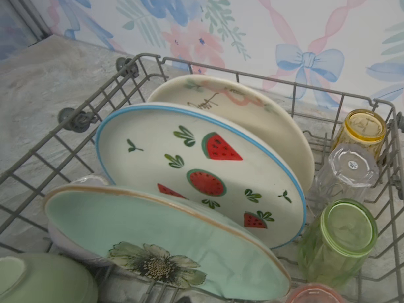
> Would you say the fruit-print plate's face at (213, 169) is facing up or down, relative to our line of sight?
down
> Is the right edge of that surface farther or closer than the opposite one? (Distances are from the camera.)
closer
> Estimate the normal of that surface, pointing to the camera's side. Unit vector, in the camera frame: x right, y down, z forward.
x=-0.45, y=0.65, z=-0.61
